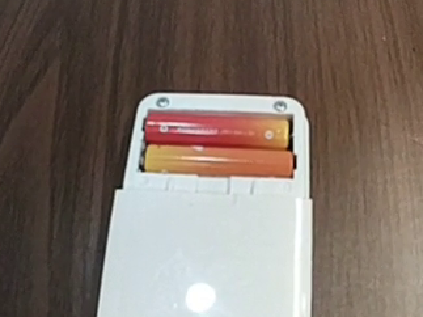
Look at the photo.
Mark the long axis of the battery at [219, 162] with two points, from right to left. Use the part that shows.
[293, 166] and [144, 158]
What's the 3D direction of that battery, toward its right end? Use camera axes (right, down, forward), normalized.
(0.99, 0.06, -0.14)
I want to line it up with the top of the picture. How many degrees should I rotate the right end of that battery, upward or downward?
Turn it 3 deg up
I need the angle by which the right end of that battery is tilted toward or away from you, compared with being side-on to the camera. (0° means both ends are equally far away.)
7 deg toward
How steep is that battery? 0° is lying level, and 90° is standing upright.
2 deg
